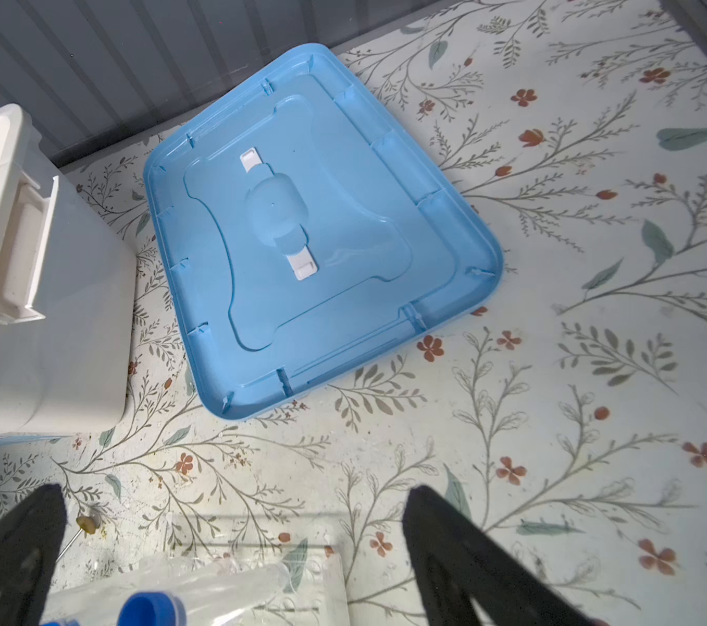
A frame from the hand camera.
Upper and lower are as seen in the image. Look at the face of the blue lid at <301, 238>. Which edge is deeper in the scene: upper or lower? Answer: Upper.
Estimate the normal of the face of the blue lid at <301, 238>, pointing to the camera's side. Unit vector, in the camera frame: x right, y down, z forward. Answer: [-0.12, -0.35, -0.93]
